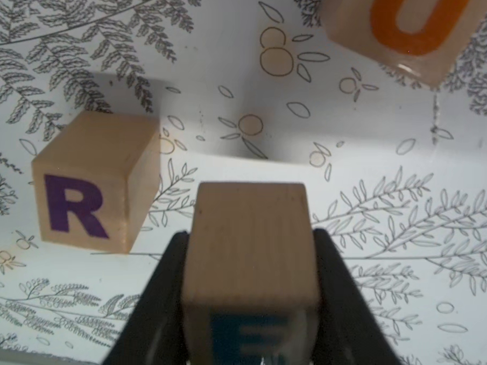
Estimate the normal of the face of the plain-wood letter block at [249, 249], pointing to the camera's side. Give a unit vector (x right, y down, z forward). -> [0.02, -0.59, -0.81]
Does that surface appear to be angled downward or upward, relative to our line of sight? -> up
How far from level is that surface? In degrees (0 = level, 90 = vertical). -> 75°
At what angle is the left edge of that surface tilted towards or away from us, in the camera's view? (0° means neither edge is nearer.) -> 2° towards
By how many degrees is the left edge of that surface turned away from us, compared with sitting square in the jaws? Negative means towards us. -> -1
